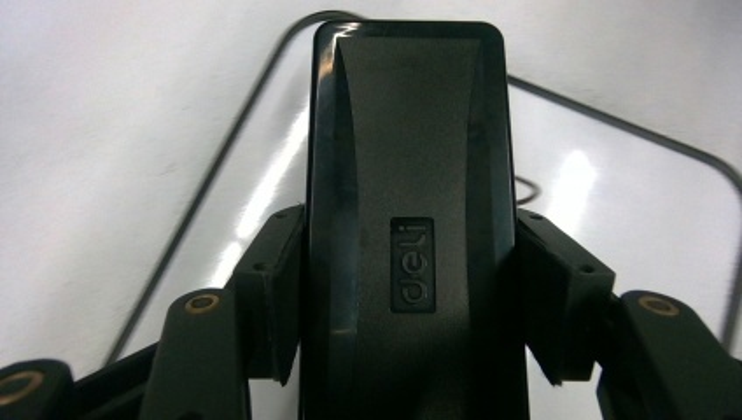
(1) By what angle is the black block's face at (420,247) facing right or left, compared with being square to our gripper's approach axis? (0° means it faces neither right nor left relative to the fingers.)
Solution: right by 2 degrees
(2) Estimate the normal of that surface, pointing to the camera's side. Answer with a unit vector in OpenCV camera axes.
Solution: [0.03, -0.19, -0.98]
